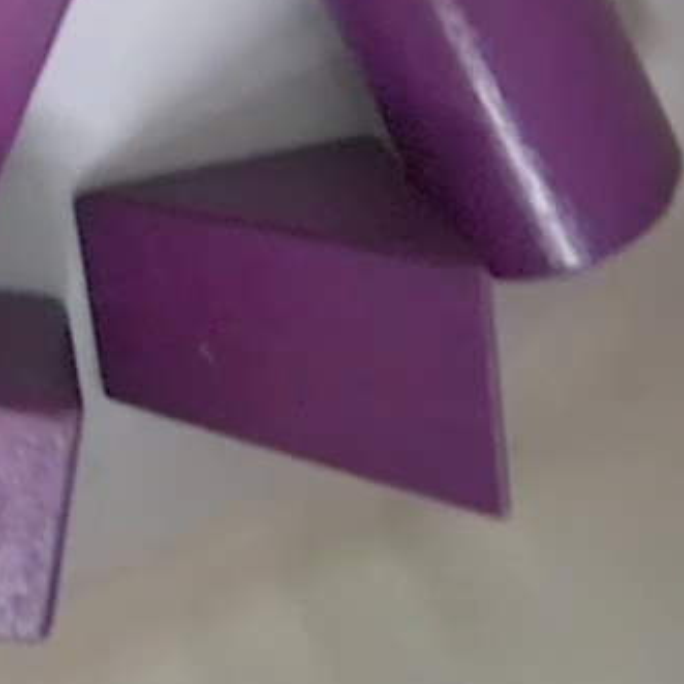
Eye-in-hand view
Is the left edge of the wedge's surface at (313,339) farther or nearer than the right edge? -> Farther
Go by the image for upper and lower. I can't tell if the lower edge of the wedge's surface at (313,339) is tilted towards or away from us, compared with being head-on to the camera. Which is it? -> Away from us
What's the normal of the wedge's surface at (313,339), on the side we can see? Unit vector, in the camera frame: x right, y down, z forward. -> (-0.48, 0.45, -0.75)
